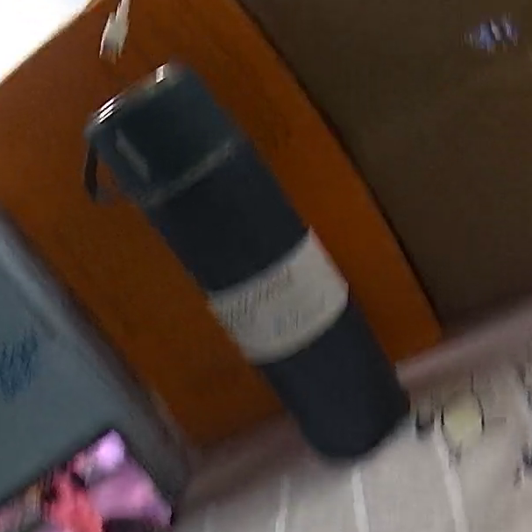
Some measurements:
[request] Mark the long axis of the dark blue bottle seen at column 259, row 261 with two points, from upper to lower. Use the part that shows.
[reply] column 130, row 85 and column 375, row 448
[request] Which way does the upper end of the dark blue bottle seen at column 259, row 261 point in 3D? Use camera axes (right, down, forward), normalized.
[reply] x=-0.53, y=-0.81, z=-0.25
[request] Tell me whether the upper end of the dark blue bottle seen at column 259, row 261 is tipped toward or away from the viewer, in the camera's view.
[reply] Toward the viewer
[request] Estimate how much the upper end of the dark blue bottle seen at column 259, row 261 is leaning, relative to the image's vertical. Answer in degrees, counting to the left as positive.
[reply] 34
